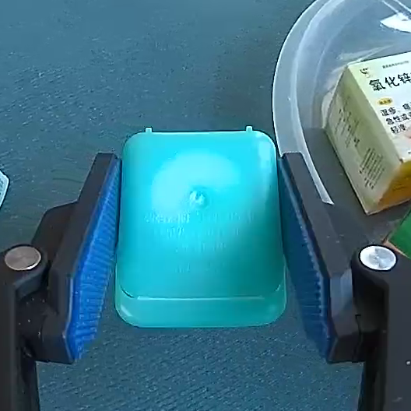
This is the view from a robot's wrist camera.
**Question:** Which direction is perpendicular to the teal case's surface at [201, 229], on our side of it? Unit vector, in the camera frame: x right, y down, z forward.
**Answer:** (0.04, -0.13, -0.99)

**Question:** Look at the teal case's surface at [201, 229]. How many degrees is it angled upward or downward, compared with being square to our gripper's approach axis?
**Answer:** 42° up

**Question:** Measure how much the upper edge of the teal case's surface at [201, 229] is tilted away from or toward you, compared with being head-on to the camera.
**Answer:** 4° away

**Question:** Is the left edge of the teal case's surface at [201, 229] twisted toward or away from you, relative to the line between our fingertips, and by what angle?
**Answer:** 0°

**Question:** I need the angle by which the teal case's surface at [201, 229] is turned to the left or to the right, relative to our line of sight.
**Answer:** 2° right

